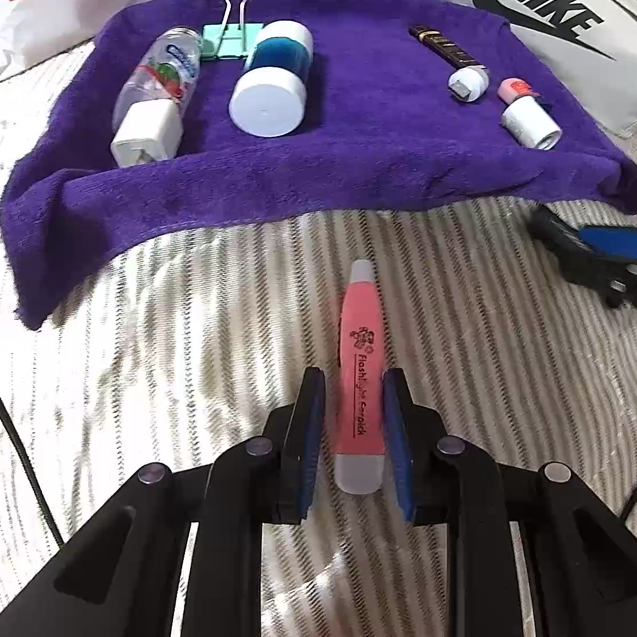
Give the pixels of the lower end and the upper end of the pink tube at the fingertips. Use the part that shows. (357, 494) and (363, 259)
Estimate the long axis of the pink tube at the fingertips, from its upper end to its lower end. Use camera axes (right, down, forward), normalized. [-0.06, 0.95, -0.31]
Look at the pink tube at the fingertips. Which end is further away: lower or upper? upper
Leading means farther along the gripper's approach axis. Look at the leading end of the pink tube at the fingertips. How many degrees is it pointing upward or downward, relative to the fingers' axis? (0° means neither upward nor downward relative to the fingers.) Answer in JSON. {"direction": "up", "degrees": 52}
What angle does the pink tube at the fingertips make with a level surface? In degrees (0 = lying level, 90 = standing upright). 2°
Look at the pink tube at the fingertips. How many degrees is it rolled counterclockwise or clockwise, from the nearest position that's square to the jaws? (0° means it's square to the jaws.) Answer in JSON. {"direction": "CW", "degrees": 2}
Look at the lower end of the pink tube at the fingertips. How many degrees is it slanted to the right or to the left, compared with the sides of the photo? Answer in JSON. {"direction": "left", "degrees": 1}
